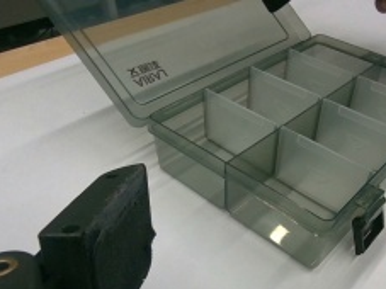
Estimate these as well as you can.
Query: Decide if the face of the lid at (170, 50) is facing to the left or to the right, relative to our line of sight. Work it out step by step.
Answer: Normal (right, down, forward): x=0.29, y=-0.44, z=-0.85
Result: to the right
